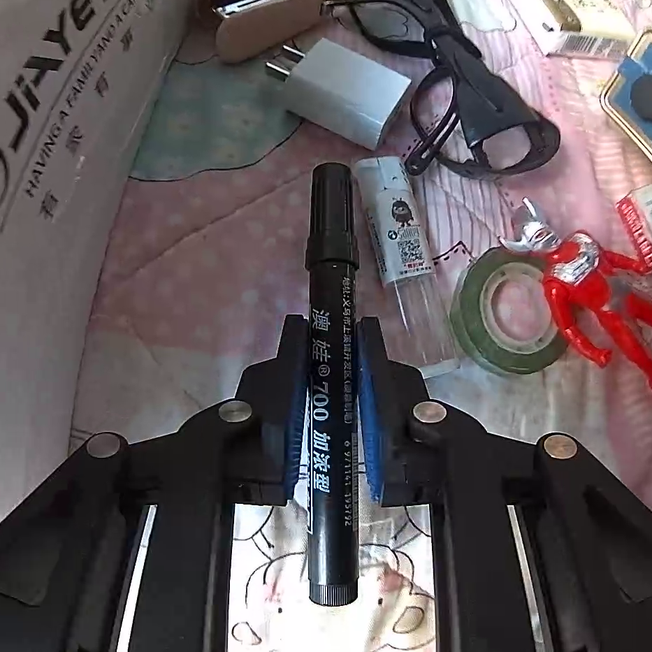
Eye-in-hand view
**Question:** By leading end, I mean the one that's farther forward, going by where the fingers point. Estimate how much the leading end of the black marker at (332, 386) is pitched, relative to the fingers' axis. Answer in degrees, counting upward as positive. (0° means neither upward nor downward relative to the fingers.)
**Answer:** 49

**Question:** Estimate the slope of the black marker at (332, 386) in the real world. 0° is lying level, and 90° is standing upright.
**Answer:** 2 degrees.

